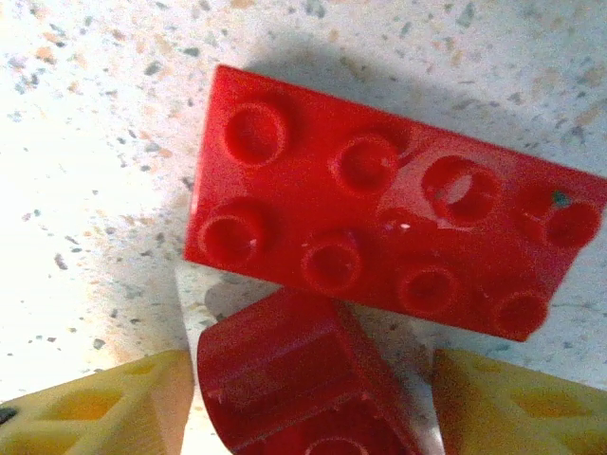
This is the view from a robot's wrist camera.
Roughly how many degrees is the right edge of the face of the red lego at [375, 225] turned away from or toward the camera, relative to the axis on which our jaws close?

0°

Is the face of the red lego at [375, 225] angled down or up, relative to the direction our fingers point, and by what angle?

7° up

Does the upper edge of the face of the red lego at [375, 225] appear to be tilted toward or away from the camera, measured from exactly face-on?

toward

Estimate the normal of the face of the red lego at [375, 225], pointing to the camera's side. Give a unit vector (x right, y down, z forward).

x=-0.01, y=0.33, z=-0.94

